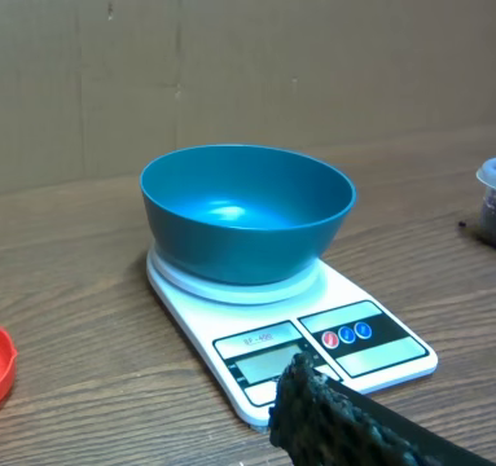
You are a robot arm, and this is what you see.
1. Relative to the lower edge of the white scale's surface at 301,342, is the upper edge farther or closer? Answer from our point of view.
Farther
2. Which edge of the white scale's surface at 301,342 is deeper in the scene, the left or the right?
Right
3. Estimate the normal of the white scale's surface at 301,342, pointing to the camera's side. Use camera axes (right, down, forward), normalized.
x=0.19, y=-0.80, z=-0.57
